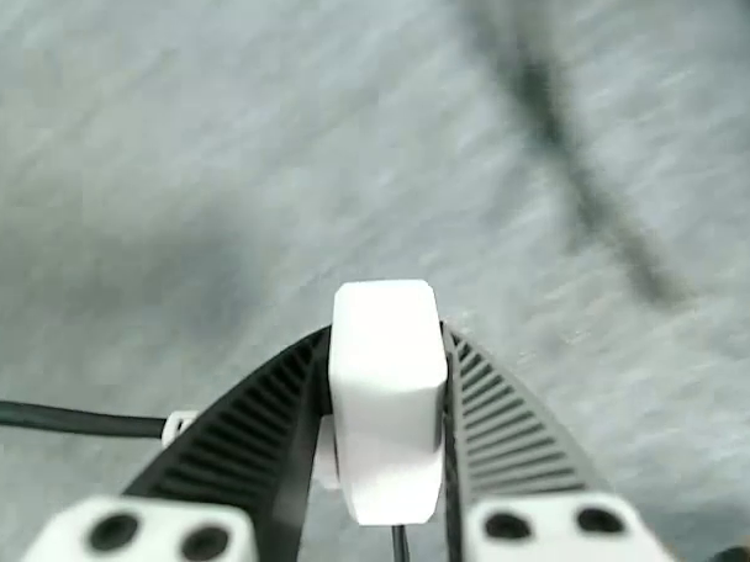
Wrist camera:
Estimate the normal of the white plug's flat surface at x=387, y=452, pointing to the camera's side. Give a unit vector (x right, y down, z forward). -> [-0.06, 0.61, -0.79]
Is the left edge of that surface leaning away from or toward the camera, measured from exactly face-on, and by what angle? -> 4 degrees away.
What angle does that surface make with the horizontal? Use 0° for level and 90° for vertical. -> 12 degrees.
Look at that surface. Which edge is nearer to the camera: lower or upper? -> Upper.
